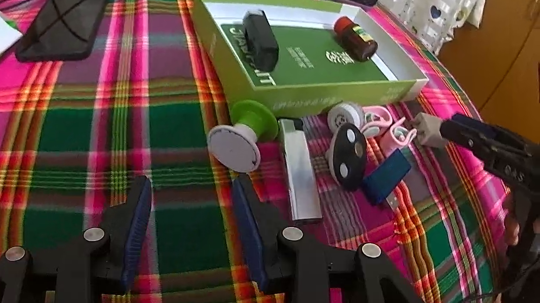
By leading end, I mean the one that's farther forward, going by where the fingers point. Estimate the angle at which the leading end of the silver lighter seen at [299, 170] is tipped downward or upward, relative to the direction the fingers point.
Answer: up by 34 deg
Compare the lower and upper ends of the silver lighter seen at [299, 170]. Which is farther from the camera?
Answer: upper
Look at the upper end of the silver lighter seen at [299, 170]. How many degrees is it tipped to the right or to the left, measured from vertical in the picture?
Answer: left by 11 deg
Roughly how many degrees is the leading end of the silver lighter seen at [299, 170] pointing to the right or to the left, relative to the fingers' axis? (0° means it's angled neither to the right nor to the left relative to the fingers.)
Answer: right by 2 deg
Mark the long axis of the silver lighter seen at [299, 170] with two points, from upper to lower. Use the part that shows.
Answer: [287, 117] and [308, 223]
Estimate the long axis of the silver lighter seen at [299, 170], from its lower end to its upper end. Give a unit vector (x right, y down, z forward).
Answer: [-0.15, -0.84, 0.52]
